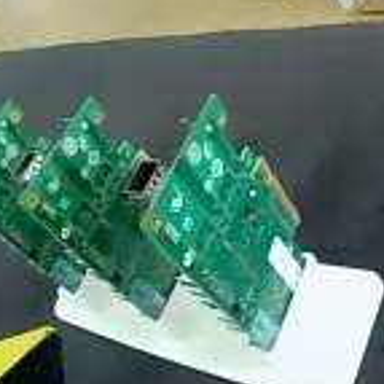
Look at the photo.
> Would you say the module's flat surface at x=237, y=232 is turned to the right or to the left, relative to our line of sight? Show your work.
Normal (right, down, forward): (0.80, 0.10, -0.60)
Result: to the right
